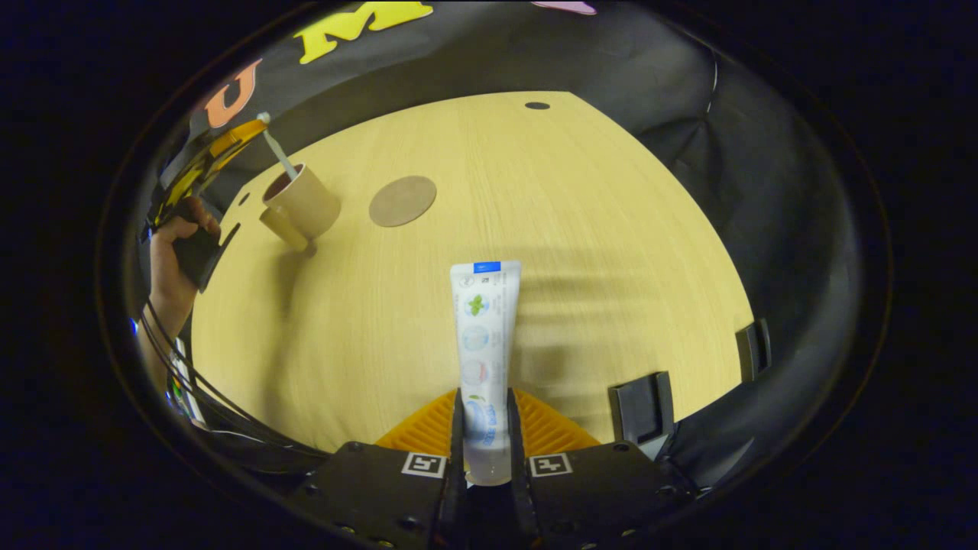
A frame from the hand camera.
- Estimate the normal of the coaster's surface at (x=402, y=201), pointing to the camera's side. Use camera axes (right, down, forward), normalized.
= x=-0.10, y=-0.43, z=-0.90
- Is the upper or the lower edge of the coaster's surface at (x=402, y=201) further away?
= upper
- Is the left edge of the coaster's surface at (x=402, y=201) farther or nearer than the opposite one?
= farther
